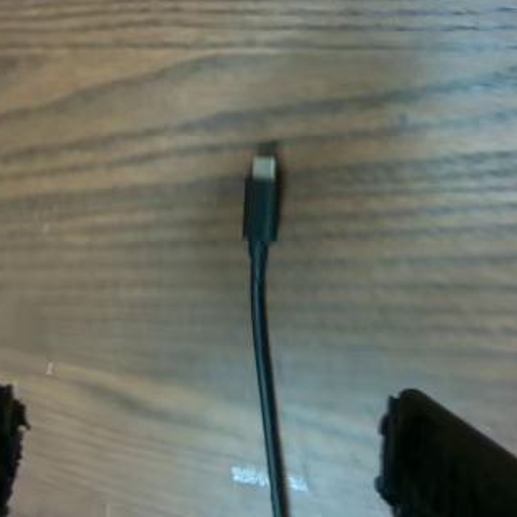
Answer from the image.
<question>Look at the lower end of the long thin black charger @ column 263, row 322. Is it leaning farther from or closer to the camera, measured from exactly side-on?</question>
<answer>Farther from the camera.</answer>
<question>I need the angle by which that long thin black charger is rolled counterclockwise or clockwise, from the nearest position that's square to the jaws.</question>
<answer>4 degrees counterclockwise.</answer>
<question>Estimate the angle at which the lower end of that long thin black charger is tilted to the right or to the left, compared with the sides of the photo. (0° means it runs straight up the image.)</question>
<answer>3 degrees to the right.</answer>
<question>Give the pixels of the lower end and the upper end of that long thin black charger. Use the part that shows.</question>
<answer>column 274, row 516 and column 254, row 150</answer>
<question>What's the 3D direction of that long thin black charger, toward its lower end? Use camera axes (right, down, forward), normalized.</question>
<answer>[0.05, 0.96, 0.28]</answer>
